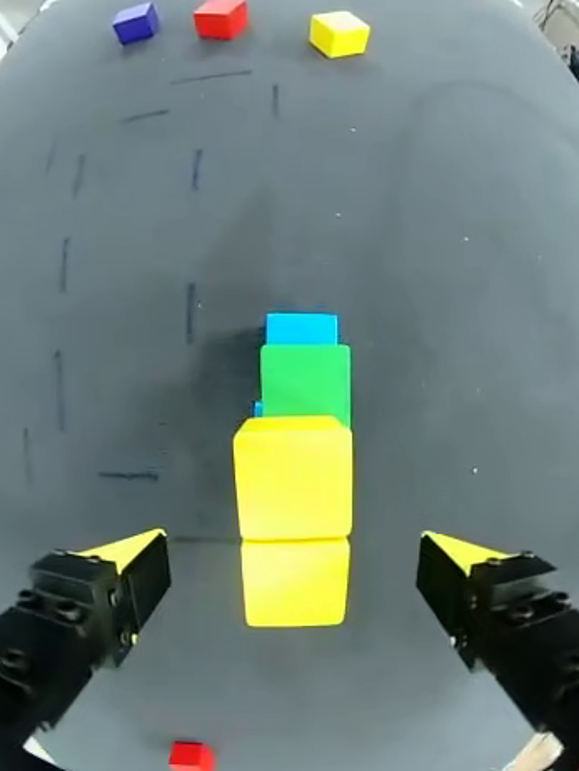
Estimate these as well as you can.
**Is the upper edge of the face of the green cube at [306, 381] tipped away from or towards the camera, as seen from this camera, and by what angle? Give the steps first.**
Normal (right, down, forward): [0.03, 0.00, -1.00]
Result: 1° away

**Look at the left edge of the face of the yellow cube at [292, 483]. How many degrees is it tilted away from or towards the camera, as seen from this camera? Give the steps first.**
Normal (right, down, forward): [0.03, 0.01, -1.00]
Result: 2° towards

